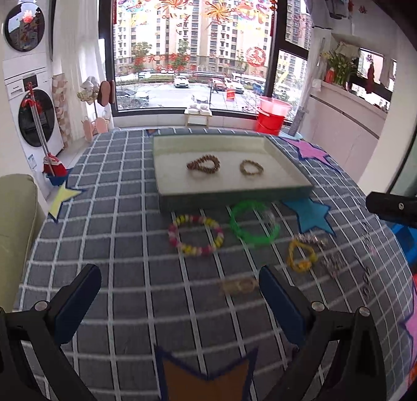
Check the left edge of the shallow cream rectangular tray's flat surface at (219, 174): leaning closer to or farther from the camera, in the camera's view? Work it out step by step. Normal (right, down, forward): (0.13, -0.73, -0.67)
Result: Closer to the camera
